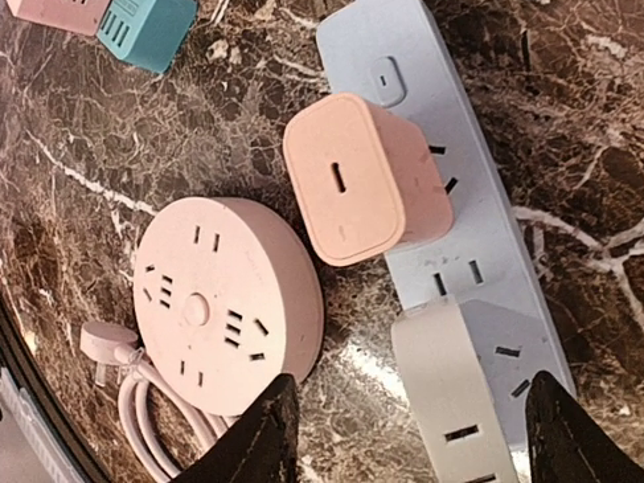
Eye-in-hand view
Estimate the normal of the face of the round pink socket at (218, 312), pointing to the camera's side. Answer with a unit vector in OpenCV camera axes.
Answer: (-0.52, 0.05, -0.85)
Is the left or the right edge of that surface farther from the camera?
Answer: the left edge
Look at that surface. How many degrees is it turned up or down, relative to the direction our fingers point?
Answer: 31 degrees up
